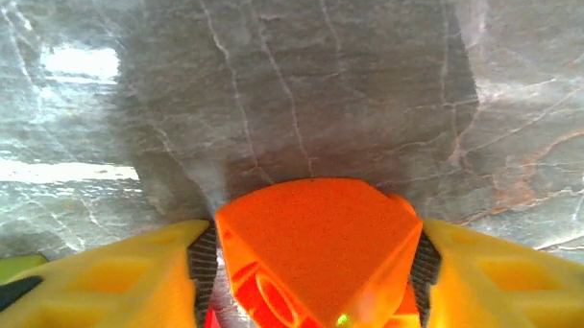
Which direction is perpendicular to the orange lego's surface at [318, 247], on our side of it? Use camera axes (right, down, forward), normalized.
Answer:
x=-0.03, y=-0.62, z=-0.79
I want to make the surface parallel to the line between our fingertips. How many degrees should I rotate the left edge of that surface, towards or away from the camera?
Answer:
turn it 1 deg away from the camera
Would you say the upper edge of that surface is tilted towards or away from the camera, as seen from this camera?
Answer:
away
